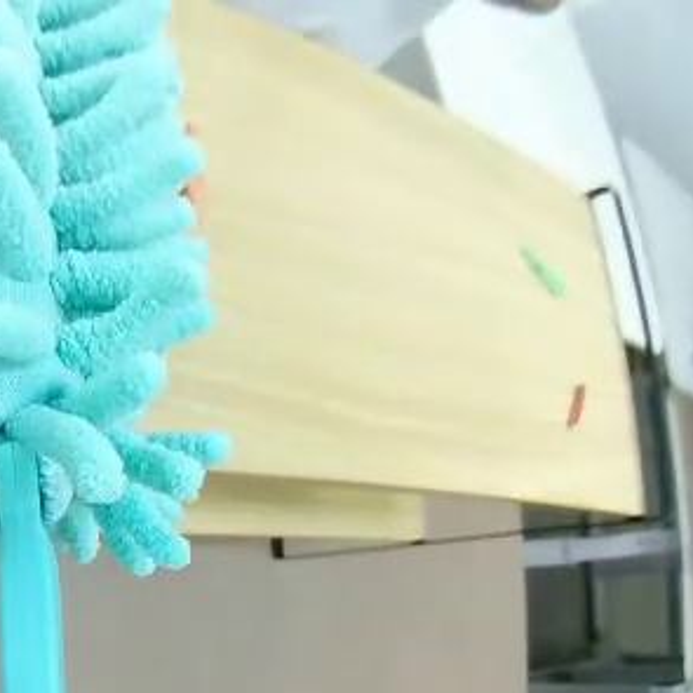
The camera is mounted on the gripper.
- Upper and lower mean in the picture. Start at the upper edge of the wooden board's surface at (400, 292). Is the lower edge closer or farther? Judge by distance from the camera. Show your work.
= Normal (right, down, forward): (0.71, -0.28, -0.65)
Result: closer
